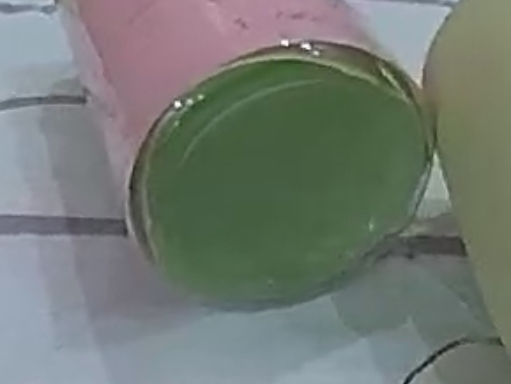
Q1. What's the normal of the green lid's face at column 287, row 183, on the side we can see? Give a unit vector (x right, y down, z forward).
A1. (0.24, 0.51, -0.83)

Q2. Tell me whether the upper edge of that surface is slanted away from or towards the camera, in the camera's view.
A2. towards the camera

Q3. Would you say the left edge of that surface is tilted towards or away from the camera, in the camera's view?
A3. towards the camera

